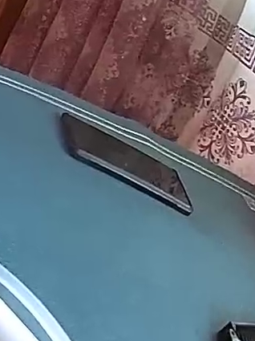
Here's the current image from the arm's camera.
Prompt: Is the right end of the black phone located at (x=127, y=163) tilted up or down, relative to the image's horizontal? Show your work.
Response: Ends: right (x=196, y=203); left (x=55, y=126)
Result: down

